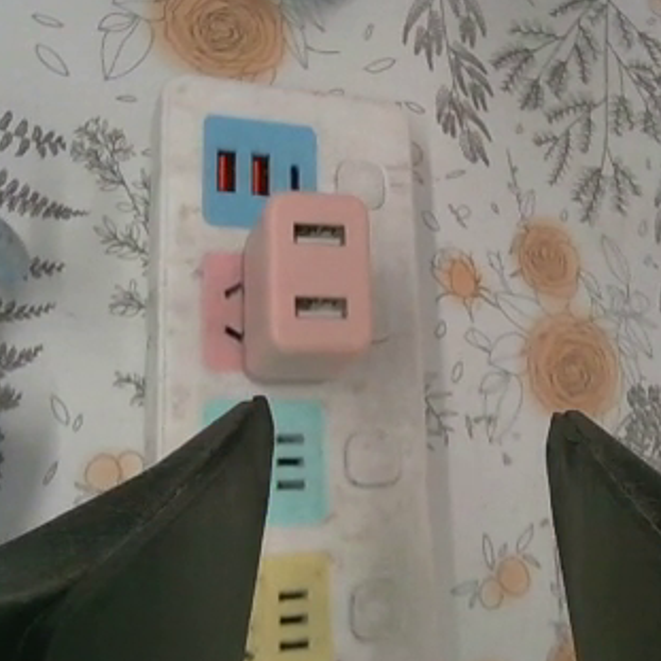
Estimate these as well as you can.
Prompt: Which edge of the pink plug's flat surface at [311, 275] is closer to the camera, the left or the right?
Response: the left edge

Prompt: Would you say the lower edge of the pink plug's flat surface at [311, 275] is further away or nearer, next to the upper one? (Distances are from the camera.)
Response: nearer

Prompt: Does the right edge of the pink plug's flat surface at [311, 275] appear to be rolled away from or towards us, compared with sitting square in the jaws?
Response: away from us

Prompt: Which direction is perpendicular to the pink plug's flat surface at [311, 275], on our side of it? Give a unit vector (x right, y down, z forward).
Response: x=0.25, y=-0.20, z=-0.95

